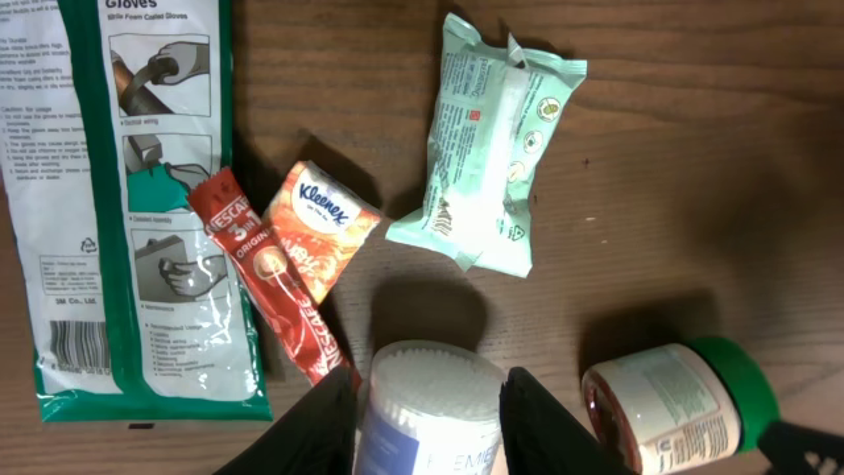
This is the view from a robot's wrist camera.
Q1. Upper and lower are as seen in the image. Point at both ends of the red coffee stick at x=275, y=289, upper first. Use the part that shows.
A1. x=204, y=177 and x=344, y=396

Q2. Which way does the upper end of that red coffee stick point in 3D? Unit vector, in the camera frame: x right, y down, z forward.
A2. (-0.36, -0.84, -0.41)

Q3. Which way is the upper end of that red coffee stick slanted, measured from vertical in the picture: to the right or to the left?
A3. to the left

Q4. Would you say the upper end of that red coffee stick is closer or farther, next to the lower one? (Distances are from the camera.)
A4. closer

